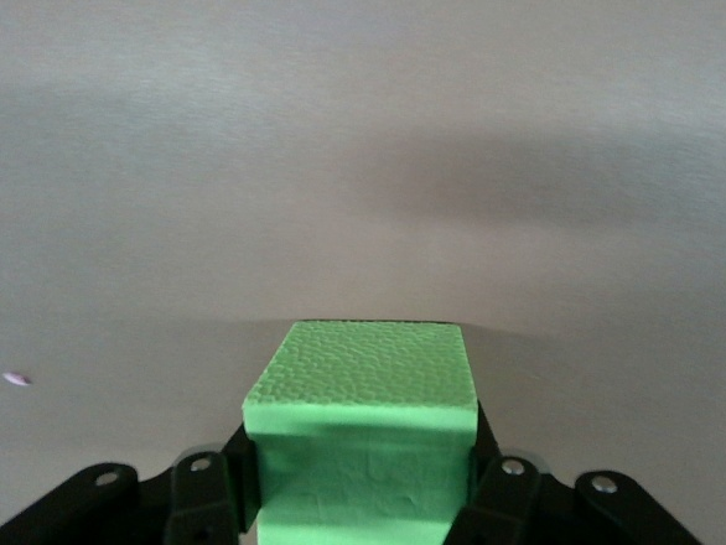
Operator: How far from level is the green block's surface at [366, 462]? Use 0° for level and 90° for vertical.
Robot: 3°
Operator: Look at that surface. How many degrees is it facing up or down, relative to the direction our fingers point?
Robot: 6° down
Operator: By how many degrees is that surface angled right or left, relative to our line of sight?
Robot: 6° left
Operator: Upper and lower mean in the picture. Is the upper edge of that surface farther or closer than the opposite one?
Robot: closer
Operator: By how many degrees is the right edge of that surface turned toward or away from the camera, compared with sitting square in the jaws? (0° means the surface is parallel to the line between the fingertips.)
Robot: 1° toward the camera
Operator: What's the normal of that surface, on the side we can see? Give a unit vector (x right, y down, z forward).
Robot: x=-0.10, y=0.23, z=-0.97
